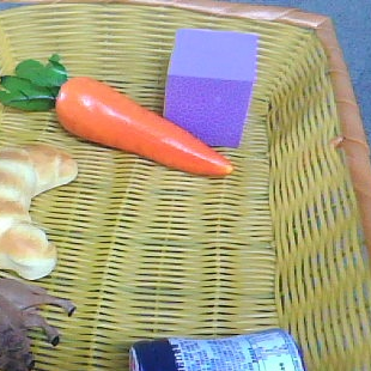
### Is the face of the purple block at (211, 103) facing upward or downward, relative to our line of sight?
down

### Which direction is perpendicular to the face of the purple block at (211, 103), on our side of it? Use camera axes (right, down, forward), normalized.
x=-0.06, y=0.68, z=-0.73

